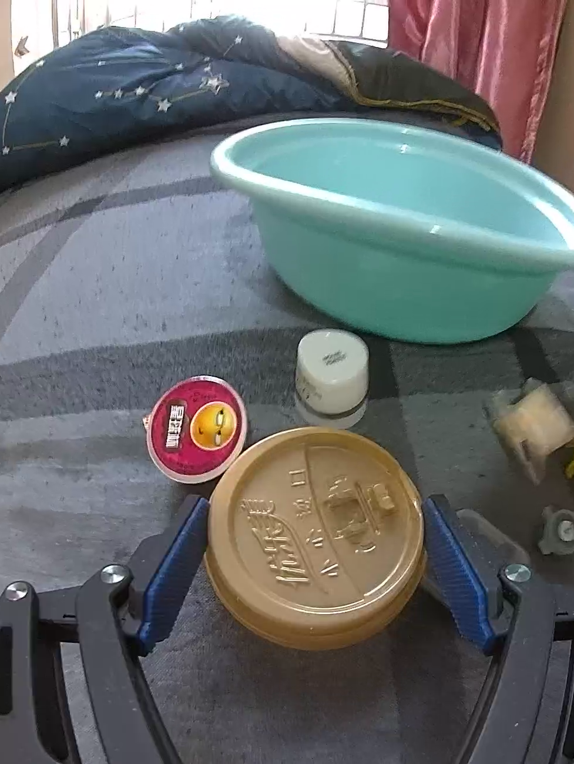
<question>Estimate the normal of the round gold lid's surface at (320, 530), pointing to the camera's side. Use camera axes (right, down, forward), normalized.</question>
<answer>x=-0.03, y=-0.65, z=-0.76</answer>
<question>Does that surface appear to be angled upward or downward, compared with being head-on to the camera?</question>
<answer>Up.</answer>
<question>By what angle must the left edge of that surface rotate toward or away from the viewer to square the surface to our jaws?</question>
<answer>Turn it away from the viewer by 1 degree.</answer>
